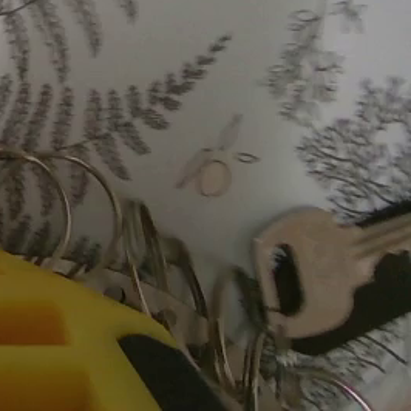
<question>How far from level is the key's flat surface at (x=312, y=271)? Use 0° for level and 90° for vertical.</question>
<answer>1 deg.</answer>
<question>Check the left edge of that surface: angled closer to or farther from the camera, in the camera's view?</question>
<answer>Closer.</answer>
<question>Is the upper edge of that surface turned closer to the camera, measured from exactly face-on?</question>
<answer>Yes.</answer>
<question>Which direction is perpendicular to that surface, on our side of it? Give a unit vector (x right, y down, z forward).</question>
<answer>[0.61, 0.24, -0.75]</answer>
